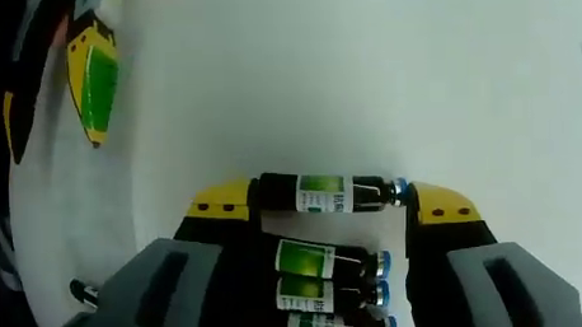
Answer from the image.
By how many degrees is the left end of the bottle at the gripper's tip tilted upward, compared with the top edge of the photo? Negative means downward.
0
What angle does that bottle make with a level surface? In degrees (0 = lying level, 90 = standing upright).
2 deg.
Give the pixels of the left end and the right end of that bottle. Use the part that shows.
(x=258, y=191) and (x=406, y=192)
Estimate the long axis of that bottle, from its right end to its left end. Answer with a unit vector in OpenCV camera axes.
(-0.98, -0.03, 0.17)
